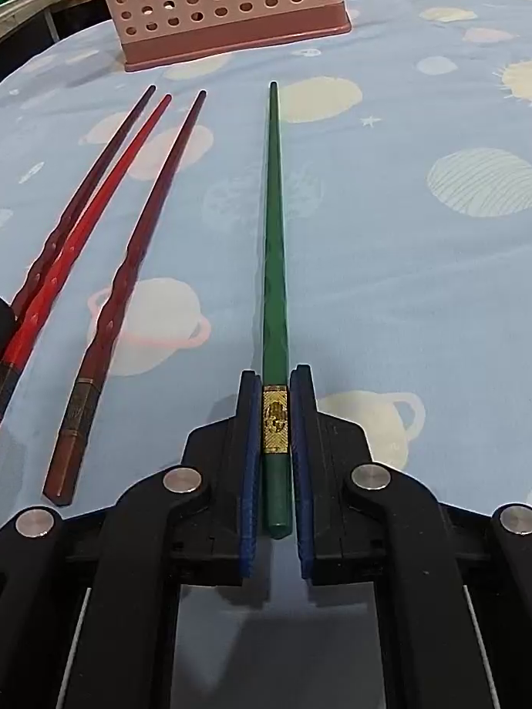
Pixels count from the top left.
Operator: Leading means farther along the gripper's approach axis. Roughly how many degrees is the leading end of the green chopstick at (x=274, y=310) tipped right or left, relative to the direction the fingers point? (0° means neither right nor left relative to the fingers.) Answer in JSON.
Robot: {"direction": "left", "degrees": 1}
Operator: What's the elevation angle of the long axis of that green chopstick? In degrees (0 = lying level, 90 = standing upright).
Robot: 3 degrees
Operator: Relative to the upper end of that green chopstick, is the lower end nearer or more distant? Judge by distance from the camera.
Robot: Nearer
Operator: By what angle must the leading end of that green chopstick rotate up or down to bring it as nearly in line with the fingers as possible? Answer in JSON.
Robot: {"turn": "down", "degrees": 27}
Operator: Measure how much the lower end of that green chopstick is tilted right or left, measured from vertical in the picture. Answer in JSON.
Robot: {"direction": "none", "degrees": 0}
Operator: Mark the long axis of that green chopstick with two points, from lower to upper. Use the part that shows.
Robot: (x=276, y=538) and (x=273, y=82)
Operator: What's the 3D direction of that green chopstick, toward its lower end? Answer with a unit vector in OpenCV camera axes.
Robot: [-0.01, 0.79, -0.61]
